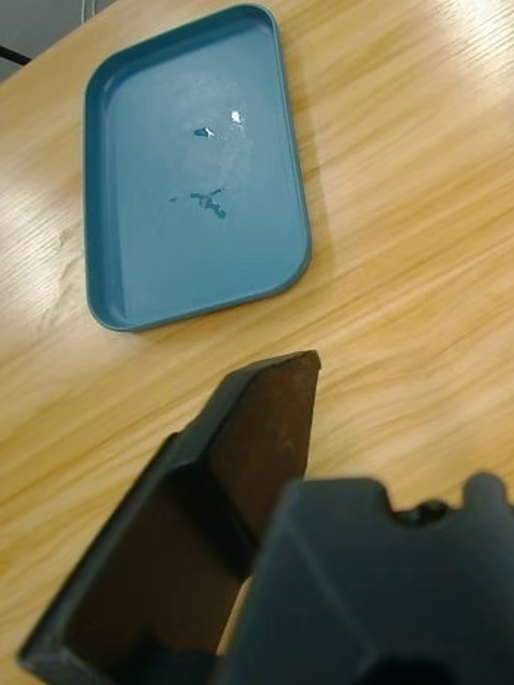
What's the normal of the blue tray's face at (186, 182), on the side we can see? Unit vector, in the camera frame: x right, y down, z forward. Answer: (-0.56, -0.21, -0.80)
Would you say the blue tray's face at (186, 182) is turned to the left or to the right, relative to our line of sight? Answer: To the left.
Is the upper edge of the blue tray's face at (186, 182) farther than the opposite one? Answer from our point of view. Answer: Yes.
